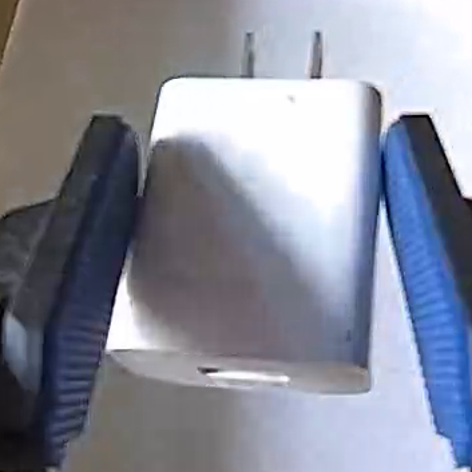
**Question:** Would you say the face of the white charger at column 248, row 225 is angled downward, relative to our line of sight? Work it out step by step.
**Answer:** Normal (right, down, forward): [-0.13, -0.35, -0.93]
Result: no

